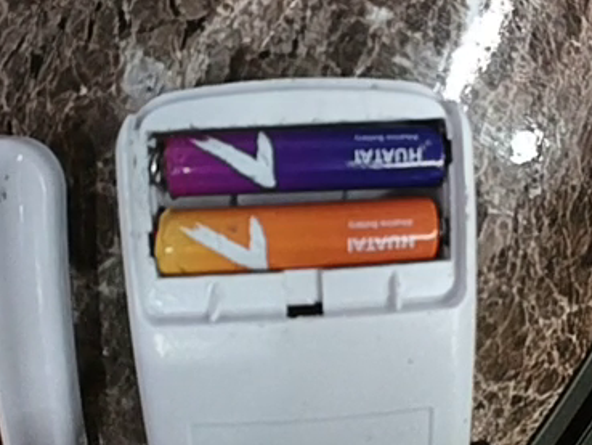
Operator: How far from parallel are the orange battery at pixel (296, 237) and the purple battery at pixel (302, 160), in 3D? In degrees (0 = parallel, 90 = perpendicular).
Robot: 1 deg
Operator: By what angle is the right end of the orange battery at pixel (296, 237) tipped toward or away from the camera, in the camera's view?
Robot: Away by 2 deg
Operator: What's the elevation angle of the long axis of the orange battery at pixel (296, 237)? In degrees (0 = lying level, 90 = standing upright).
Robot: 6 deg
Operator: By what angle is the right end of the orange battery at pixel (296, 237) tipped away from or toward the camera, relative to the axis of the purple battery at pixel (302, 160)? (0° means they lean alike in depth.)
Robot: Toward by 1 deg
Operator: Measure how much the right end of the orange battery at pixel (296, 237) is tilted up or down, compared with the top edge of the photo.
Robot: Up by 4 deg
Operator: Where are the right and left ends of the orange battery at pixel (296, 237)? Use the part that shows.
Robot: (439, 227) and (154, 245)
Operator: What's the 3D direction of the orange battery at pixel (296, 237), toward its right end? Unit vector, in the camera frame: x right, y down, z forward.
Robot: [1.00, -0.06, 0.03]
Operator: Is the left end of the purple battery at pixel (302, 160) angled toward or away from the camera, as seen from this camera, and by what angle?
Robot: Toward by 4 deg
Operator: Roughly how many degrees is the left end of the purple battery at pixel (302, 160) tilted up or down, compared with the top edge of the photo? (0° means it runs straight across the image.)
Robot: Down by 2 deg
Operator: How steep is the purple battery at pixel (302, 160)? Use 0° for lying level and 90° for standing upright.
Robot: 6 deg
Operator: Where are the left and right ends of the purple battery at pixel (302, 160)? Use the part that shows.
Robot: (159, 166) and (445, 155)
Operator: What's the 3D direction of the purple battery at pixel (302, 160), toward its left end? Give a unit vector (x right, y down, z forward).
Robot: [-1.00, 0.05, -0.04]
